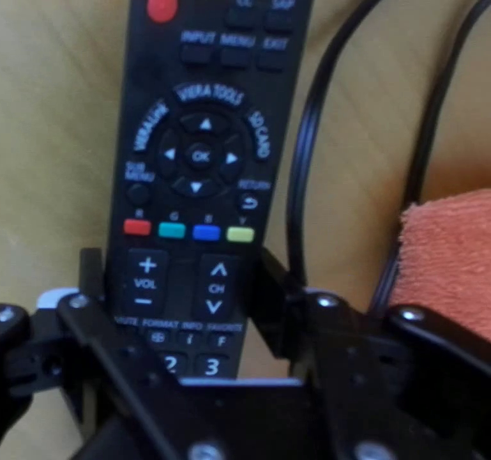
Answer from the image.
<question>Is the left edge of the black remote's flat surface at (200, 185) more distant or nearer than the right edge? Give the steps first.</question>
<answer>Normal (right, down, forward): x=0.26, y=0.30, z=-0.92
Result: nearer</answer>
